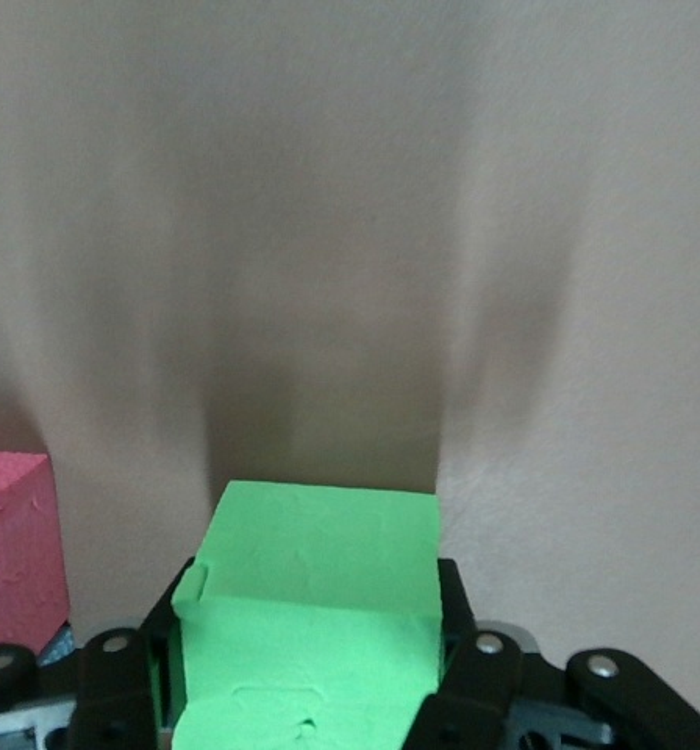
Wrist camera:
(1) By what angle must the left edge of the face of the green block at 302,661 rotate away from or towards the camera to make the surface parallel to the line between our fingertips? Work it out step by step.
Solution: Normal (right, down, forward): (-0.04, 0.22, -0.97)
Line between the fingertips: (1.00, -0.02, -0.02)
Result: Turn it 2 degrees towards the camera.
